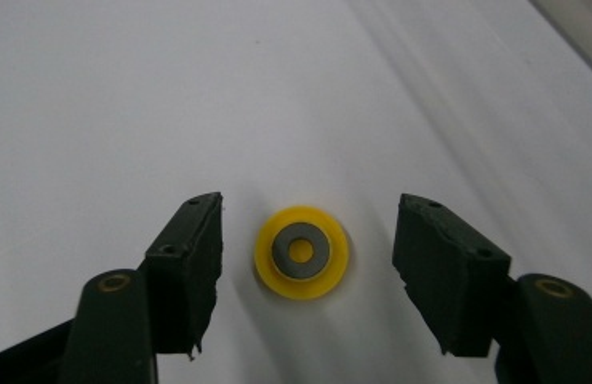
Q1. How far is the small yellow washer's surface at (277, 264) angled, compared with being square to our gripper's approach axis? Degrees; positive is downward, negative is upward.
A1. -37

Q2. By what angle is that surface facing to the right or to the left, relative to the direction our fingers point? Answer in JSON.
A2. {"direction": "left", "degrees": 7}

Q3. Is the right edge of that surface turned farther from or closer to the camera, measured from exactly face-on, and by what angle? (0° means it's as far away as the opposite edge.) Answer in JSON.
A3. {"direction": "closer", "degrees": 5}

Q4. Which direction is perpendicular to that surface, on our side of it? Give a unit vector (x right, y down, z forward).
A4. (-0.03, -0.32, -0.95)

